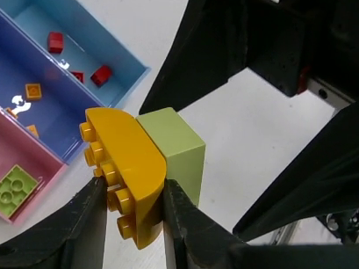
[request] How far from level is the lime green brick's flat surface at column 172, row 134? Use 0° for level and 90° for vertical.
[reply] 46 degrees
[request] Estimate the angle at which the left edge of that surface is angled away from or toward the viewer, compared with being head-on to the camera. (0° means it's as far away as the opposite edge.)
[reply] toward the viewer by 4 degrees
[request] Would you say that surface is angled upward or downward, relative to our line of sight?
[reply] upward
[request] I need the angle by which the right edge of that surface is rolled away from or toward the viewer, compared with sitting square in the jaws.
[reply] 0 degrees
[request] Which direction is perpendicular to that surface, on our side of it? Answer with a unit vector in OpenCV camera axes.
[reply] [0.05, -0.80, -0.60]
